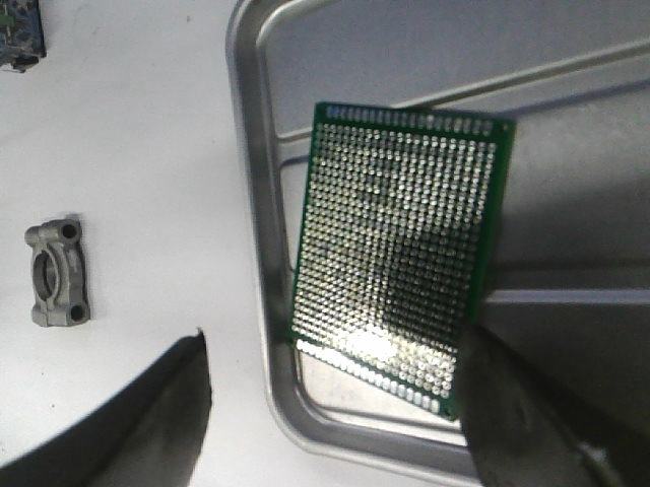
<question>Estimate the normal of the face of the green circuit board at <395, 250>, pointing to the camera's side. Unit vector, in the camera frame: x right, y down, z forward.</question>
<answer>[-0.60, 0.10, -0.79]</answer>
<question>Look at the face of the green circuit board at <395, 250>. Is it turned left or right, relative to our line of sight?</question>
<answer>left</answer>
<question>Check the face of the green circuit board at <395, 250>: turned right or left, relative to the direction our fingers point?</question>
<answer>left</answer>
